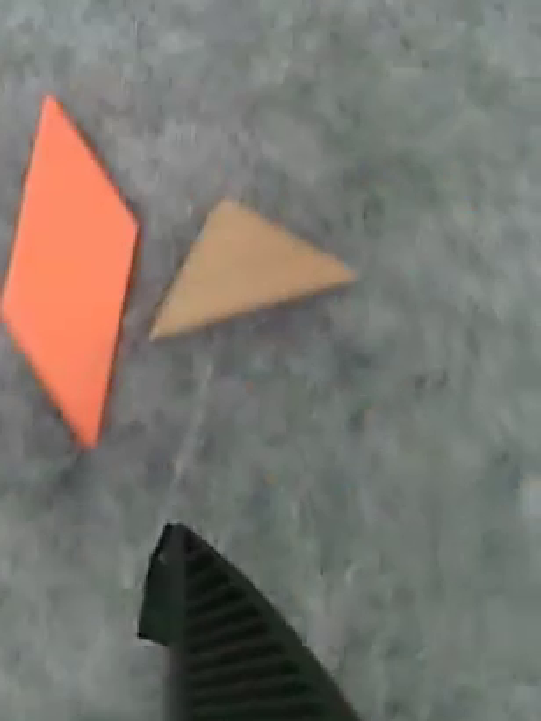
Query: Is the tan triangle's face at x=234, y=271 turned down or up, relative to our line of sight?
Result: Up.
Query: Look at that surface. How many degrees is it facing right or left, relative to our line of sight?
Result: Right by 17 deg.
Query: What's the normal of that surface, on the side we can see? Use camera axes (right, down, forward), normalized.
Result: x=0.33, y=-0.14, z=-0.93
